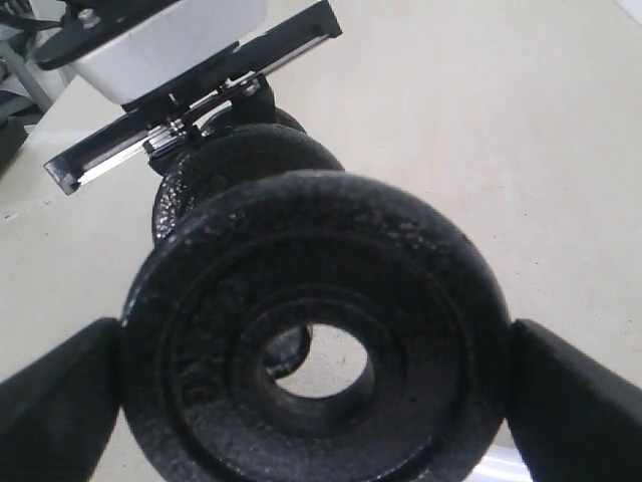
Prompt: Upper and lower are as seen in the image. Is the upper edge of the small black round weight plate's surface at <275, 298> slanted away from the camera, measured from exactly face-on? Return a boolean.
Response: false

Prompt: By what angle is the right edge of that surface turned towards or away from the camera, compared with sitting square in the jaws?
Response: towards by 1 degree

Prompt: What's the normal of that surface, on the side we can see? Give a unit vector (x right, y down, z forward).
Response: [0.00, 0.25, -0.97]

